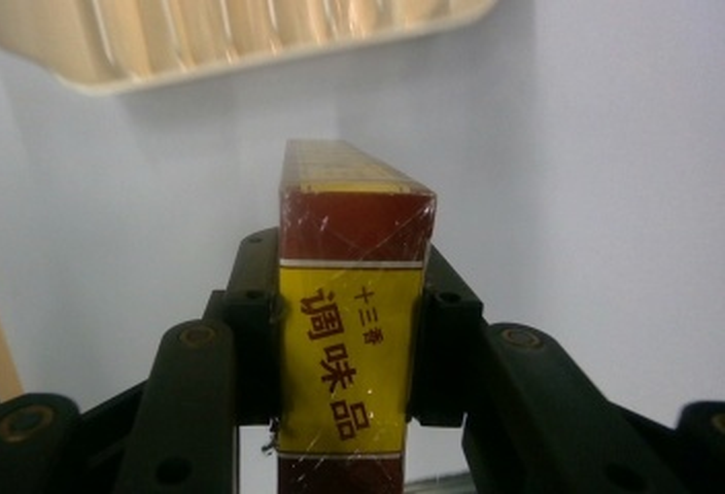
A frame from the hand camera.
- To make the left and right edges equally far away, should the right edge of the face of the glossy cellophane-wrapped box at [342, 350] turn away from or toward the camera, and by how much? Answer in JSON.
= {"turn": "toward", "degrees": 7}
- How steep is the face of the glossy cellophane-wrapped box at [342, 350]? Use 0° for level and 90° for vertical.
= 4 degrees
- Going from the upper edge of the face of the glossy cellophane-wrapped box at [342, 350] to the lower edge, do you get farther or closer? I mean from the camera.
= farther
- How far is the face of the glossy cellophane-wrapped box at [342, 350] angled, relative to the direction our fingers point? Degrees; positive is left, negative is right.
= 0
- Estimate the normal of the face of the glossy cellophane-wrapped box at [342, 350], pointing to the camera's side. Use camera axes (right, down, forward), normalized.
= [0.16, 0.19, -0.97]
